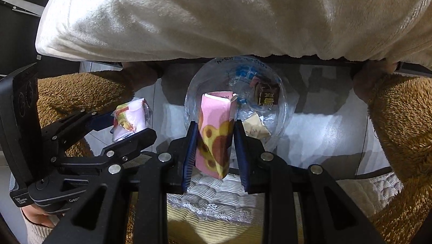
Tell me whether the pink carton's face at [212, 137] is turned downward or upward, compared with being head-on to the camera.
down
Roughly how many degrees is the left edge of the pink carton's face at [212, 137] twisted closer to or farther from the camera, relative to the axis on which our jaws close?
34° farther
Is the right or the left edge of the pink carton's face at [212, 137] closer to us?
right
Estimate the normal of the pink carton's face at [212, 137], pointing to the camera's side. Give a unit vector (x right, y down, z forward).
(-0.55, 0.22, -0.80)
